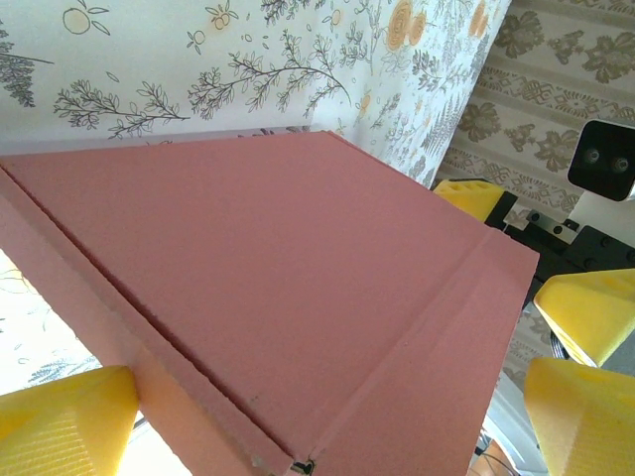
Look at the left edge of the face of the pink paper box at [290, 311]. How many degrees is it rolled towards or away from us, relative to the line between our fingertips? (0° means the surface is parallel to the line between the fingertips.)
towards by 21°
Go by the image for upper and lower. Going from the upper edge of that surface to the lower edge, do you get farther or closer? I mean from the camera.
closer
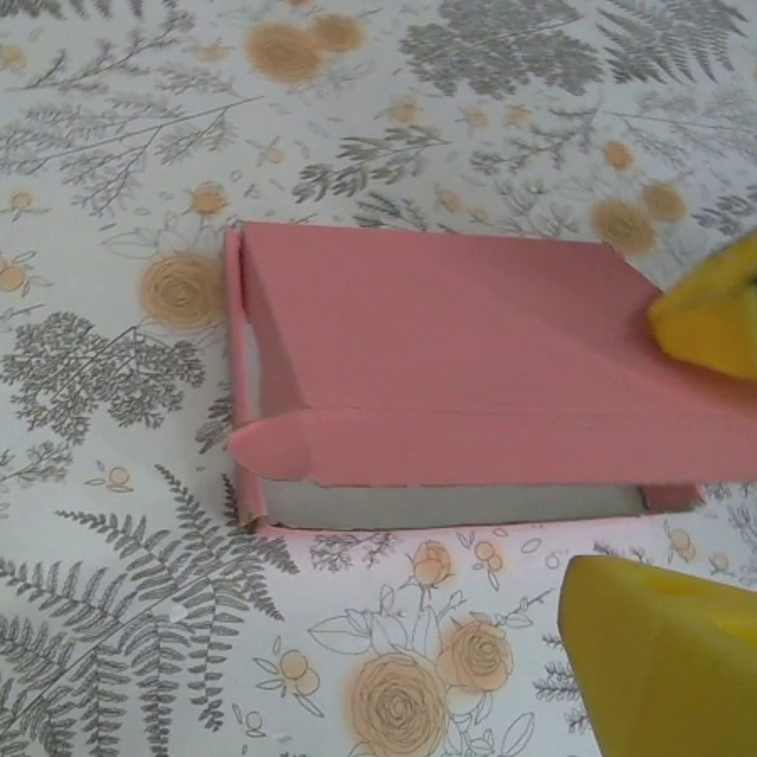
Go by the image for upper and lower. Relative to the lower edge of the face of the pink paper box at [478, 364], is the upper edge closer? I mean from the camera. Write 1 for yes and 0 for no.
0
